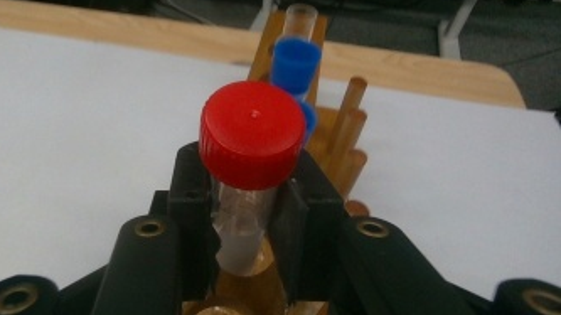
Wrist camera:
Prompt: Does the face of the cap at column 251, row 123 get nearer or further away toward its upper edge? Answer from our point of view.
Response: Further away

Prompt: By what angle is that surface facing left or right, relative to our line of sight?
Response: Right by 10°

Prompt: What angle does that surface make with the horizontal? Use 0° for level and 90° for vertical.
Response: 12°

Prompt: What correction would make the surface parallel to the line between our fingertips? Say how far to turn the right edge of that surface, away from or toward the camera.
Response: Turn it toward the camera by 2°

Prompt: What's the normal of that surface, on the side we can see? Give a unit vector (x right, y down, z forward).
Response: [0.22, -0.50, -0.84]

